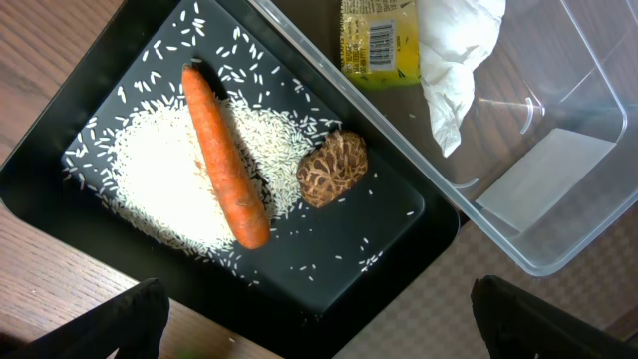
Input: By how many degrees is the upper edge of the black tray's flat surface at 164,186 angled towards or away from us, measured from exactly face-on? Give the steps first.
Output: Normal (right, down, forward): x=0.18, y=0.34, z=-0.92
Result: towards us by 22 degrees
